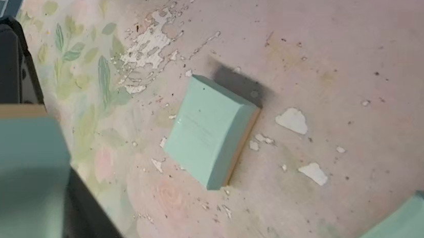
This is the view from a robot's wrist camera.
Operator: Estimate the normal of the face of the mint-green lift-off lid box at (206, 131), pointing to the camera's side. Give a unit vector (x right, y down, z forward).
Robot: [-0.58, -0.01, -0.81]
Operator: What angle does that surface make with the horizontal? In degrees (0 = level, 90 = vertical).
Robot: 0°
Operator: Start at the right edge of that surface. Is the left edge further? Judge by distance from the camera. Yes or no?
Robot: yes
